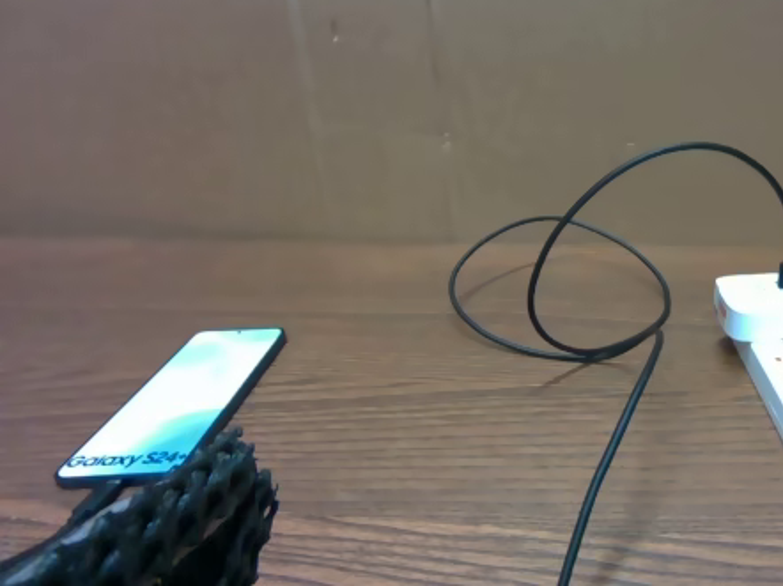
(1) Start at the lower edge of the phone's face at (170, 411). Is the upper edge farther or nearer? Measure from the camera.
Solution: Farther
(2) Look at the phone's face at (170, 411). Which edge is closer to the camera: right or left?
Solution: Right
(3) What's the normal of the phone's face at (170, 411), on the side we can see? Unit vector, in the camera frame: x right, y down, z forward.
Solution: [-0.17, -0.88, -0.45]
